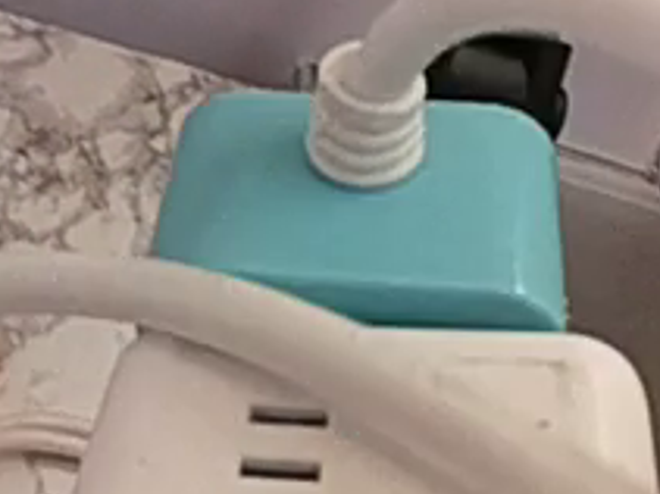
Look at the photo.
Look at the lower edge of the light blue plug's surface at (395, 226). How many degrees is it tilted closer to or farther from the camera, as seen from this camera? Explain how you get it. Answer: Normal (right, down, forward): (-0.02, -0.67, -0.75)
Result: 43 degrees closer.
